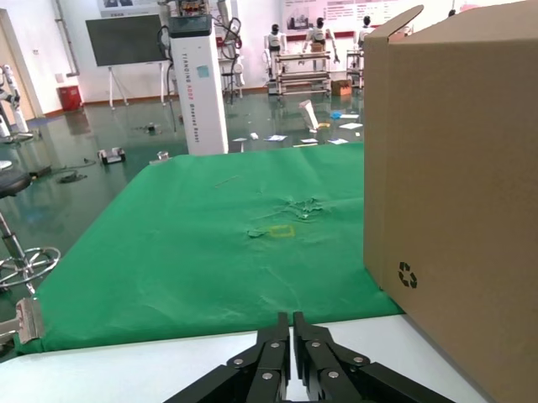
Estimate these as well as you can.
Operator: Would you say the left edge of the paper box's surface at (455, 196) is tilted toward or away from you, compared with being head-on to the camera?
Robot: Away
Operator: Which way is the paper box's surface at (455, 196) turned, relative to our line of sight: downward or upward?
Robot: Down
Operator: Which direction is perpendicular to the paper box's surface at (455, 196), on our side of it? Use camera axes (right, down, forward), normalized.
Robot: x=-0.95, y=0.20, z=-0.25
